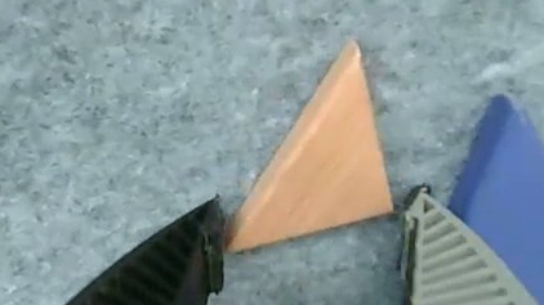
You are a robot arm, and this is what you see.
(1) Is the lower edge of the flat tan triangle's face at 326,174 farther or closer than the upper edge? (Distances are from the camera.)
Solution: farther
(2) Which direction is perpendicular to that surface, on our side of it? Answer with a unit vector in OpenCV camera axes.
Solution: [0.01, 0.44, -0.90]
